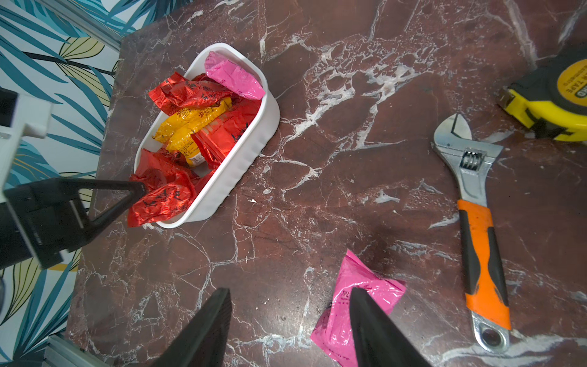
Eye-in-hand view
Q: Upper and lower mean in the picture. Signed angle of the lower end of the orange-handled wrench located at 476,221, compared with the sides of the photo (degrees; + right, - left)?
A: 8
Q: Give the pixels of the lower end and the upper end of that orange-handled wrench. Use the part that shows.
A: 495,353 and 460,112
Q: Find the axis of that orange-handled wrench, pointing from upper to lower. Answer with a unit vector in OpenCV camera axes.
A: (-0.02, 0.98, -0.19)
